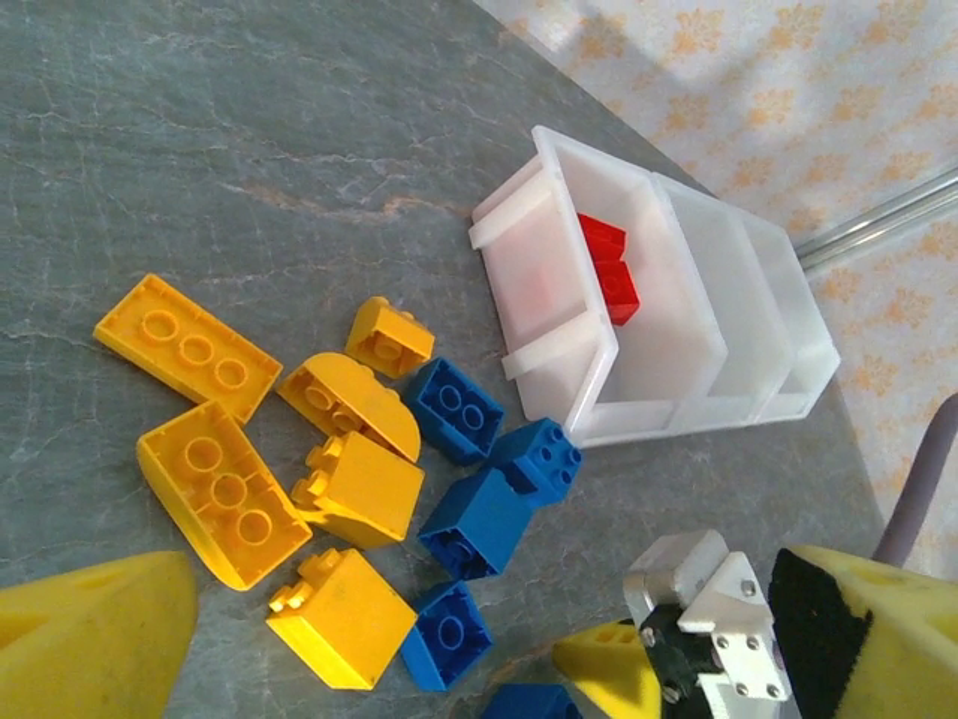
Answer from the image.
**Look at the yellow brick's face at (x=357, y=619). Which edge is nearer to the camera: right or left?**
The left edge.

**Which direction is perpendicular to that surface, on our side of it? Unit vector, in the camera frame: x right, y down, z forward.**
x=0.63, y=-0.37, z=-0.68

